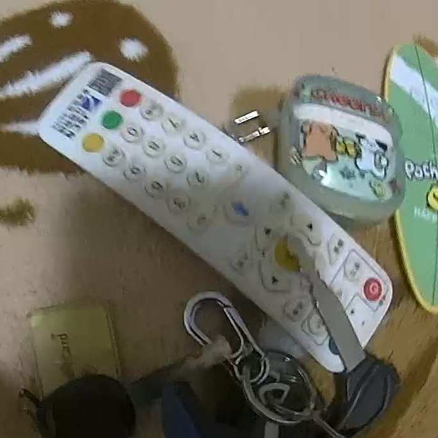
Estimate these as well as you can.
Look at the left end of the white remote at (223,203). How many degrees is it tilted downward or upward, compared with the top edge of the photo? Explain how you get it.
Ends: left (55,92); right (371,337)
Result: 38 degrees up.
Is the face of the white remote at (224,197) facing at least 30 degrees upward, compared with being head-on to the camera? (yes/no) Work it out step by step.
Normal (right, down, forward): (0.12, -0.24, -0.96)
Result: No.
